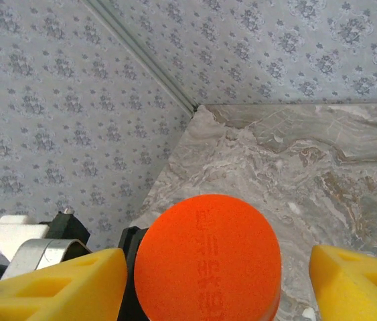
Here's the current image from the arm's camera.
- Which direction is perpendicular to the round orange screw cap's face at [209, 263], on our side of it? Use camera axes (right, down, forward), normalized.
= x=-0.16, y=-0.64, z=-0.75
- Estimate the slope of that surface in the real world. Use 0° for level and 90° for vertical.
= 27°.
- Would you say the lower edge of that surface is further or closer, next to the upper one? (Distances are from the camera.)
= Closer.
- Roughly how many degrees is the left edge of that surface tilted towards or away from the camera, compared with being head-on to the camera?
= 6° away.
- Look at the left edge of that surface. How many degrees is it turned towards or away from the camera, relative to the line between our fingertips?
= 4° away.
